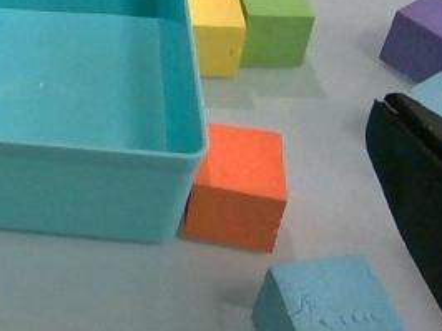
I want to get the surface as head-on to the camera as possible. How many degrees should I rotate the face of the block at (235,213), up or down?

Turn it 52 degrees up.

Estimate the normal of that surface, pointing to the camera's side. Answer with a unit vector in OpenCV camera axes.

x=-0.01, y=0.75, z=-0.67

